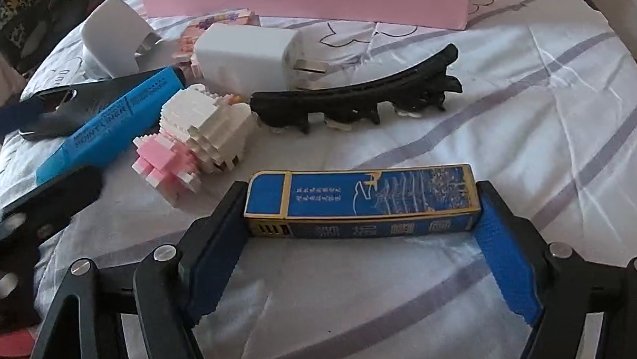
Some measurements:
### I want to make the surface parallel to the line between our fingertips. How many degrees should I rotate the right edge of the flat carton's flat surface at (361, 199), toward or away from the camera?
Turn it 2 degrees away from the camera.

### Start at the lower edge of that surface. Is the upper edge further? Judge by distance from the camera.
Yes.

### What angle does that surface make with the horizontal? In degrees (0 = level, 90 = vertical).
2 degrees.

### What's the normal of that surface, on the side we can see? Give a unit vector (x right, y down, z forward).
x=-0.12, y=-0.58, z=-0.80

